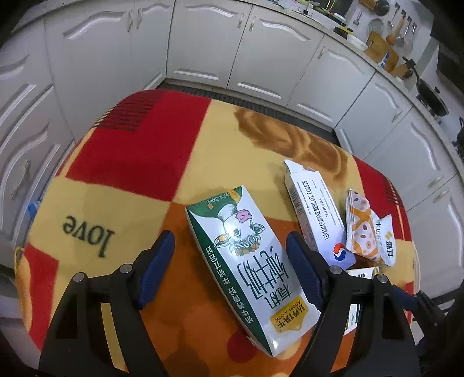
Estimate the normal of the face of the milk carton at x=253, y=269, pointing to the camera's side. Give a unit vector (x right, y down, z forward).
[0.19, -0.50, -0.85]
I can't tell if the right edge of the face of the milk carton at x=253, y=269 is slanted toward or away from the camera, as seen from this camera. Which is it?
away
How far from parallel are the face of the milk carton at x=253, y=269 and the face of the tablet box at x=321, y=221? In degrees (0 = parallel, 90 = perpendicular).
4 deg
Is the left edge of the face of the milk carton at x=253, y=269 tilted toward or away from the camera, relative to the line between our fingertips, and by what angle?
9 deg toward
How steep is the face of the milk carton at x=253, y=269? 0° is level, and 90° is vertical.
3 deg
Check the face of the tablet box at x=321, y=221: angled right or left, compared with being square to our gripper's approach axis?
right
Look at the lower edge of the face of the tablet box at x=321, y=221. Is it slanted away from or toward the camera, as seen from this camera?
toward
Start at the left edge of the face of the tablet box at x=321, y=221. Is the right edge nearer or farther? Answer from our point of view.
farther
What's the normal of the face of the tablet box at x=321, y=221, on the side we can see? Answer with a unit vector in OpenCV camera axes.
[0.23, -0.46, -0.86]
